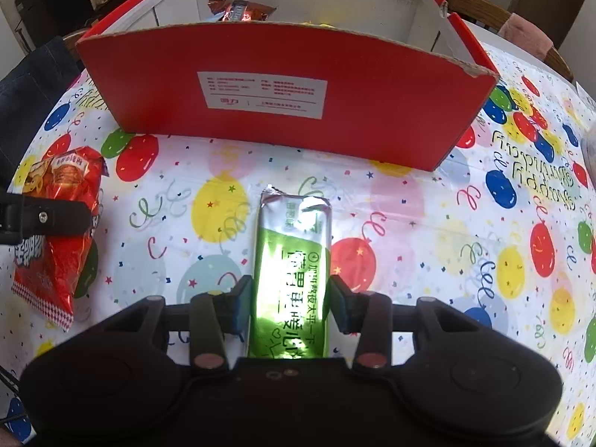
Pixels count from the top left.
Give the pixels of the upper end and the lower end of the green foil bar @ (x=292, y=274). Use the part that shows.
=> (x=294, y=188) and (x=289, y=359)
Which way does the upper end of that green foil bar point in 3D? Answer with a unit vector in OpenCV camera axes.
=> [0.02, -0.92, 0.38]
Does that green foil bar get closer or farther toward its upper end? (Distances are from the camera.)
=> Farther
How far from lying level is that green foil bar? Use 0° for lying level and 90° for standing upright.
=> 0°
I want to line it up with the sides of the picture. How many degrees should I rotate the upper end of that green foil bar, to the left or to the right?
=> Turn it to the left by 2°
